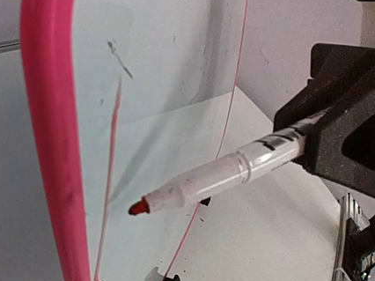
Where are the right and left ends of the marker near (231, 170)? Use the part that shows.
(330, 120) and (129, 214)

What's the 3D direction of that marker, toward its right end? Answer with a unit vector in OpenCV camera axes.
[0.85, -0.32, 0.41]

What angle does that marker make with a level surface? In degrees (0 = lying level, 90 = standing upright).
27°

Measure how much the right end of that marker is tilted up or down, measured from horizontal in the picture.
25° up

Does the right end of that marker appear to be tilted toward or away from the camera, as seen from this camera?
away from the camera

